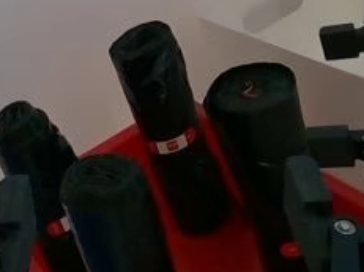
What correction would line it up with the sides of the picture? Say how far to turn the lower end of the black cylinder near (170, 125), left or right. Turn it 21° left.
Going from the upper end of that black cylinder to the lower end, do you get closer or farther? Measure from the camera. Farther.
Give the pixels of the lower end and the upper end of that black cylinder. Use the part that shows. (210, 231) and (133, 27)
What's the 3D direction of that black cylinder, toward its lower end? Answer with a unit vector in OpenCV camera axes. (0.28, 0.76, 0.59)
